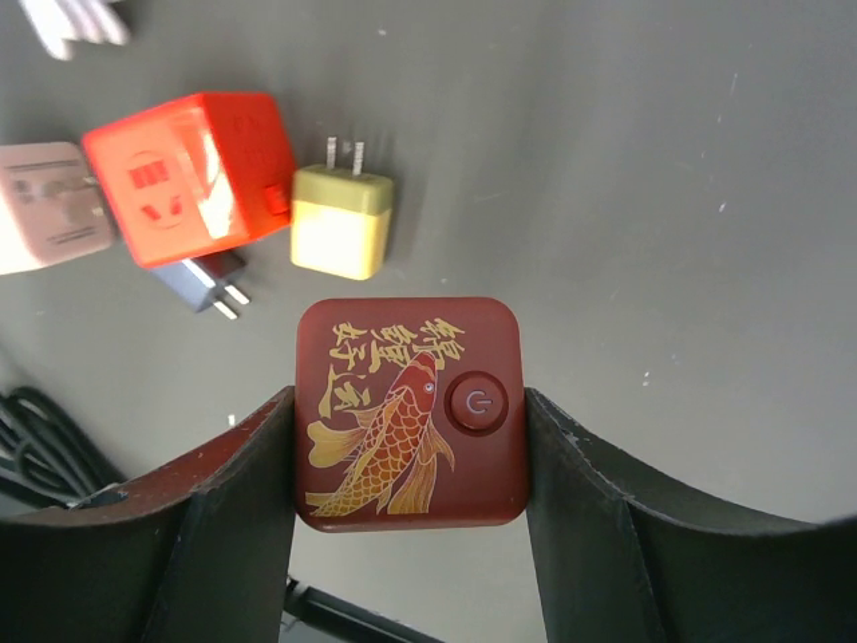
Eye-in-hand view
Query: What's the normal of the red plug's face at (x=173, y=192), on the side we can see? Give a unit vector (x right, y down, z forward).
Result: [-0.22, 0.37, -0.90]
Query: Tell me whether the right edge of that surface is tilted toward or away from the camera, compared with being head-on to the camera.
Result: Toward the camera.
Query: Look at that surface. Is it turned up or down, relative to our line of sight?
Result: Down.
